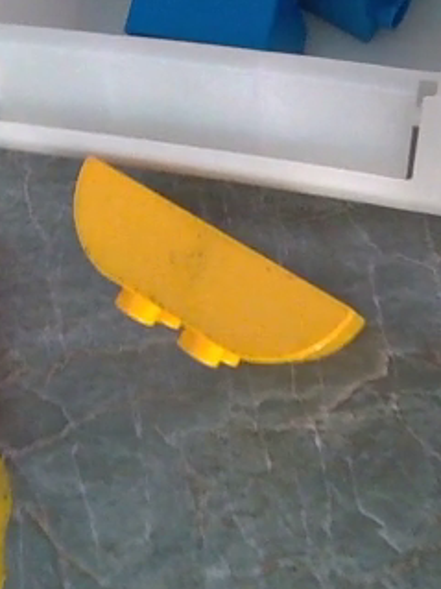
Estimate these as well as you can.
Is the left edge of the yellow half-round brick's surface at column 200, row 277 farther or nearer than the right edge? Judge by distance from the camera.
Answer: farther
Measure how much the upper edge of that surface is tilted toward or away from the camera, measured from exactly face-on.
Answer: away from the camera by 7°
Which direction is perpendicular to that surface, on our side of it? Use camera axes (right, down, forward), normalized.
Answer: (-0.26, -0.09, -0.96)
